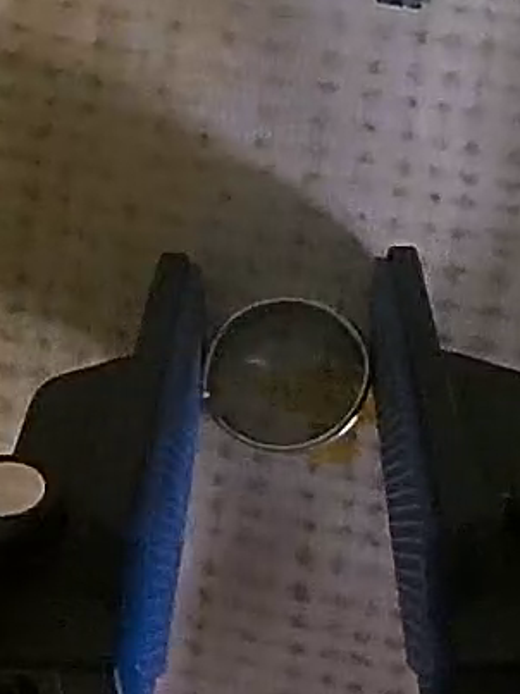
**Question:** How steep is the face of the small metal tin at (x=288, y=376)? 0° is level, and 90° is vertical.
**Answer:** 1°.

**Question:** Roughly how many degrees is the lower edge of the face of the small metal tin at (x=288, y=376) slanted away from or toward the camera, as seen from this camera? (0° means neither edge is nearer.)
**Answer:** 3° away.

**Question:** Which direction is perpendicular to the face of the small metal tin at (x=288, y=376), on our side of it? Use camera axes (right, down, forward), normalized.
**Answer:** [-0.01, 0.03, -1.00]

